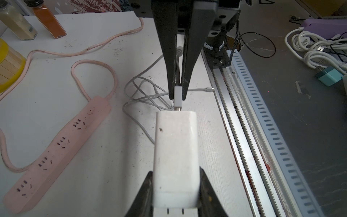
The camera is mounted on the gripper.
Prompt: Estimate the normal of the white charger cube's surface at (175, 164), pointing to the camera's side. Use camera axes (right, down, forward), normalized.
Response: [-0.01, -0.35, -0.94]

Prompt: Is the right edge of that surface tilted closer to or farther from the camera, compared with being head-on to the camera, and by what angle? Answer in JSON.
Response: {"direction": "farther", "degrees": 1}

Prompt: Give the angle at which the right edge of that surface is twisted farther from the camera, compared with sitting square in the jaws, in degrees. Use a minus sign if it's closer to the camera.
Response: -1

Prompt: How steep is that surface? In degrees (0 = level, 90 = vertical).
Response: 7°.

